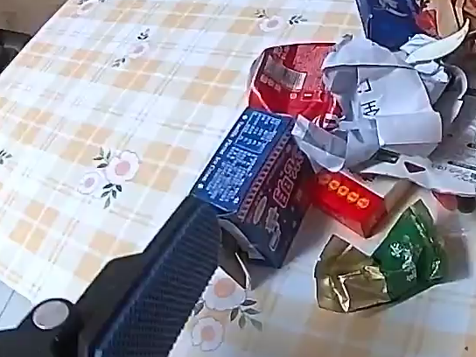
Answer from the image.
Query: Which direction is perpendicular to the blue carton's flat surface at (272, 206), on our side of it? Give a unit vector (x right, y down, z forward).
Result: [0.76, 0.23, -0.60]
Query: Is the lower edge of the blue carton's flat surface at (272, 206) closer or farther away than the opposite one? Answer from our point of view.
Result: farther away
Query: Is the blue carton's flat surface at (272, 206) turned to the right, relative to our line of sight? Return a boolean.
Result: true
